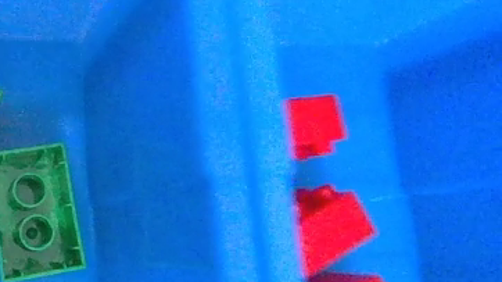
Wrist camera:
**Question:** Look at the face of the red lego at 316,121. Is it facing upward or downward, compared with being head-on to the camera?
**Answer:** up

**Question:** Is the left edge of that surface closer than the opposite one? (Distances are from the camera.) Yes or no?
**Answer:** yes

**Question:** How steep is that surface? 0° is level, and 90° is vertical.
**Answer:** 0°

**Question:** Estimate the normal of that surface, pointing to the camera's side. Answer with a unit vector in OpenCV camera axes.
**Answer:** x=0.49, y=-0.18, z=-0.85

